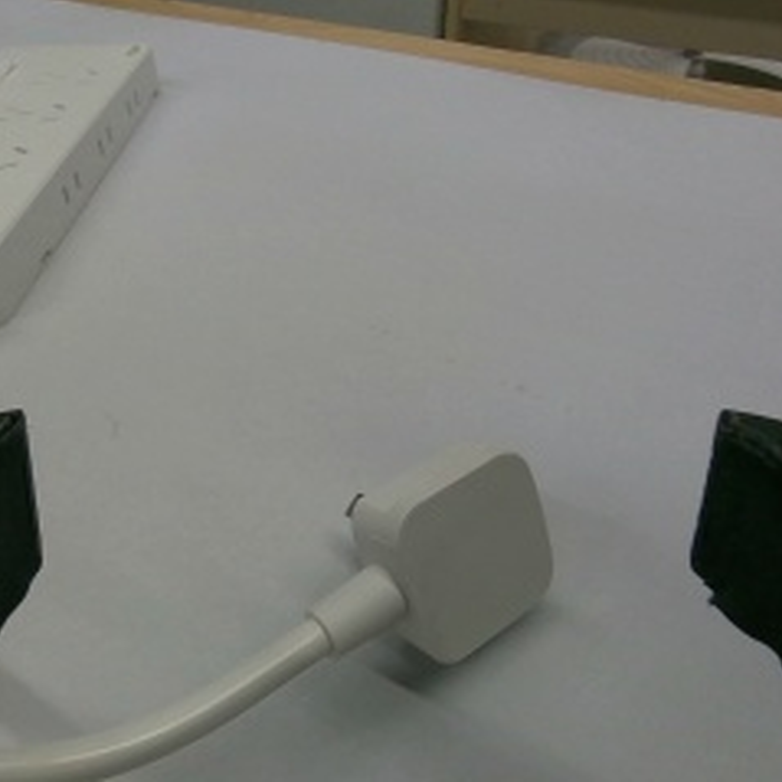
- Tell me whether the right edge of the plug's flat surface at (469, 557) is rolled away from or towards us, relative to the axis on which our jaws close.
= away from us
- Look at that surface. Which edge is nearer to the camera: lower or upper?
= the upper edge
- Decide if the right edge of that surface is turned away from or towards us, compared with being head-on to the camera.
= away from us
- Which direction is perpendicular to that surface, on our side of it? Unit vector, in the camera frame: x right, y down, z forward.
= (0.57, 0.14, -0.81)
